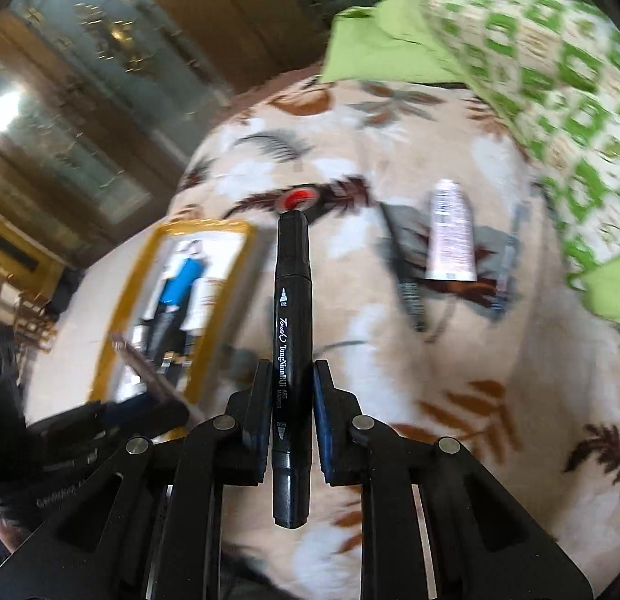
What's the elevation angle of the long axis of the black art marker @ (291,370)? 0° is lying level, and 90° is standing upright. 6 degrees
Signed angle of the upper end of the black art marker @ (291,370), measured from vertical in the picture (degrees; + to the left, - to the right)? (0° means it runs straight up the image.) -1
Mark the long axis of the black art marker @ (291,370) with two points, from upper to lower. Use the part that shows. (292,210) and (289,528)
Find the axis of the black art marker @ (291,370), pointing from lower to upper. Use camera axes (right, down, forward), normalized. x=-0.01, y=-0.95, z=0.32
